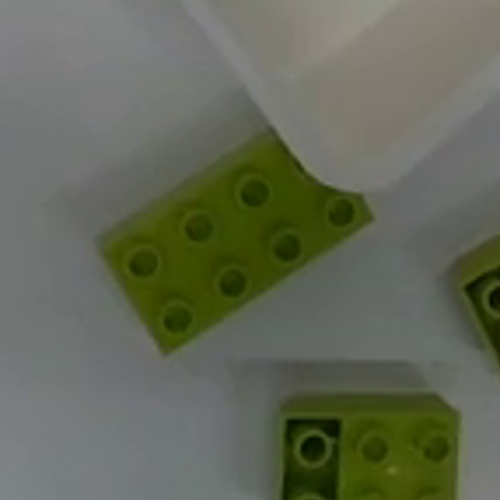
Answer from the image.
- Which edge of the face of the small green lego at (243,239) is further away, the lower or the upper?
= The lower edge
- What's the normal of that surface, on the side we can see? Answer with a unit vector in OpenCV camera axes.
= x=0.19, y=0.17, z=-0.97
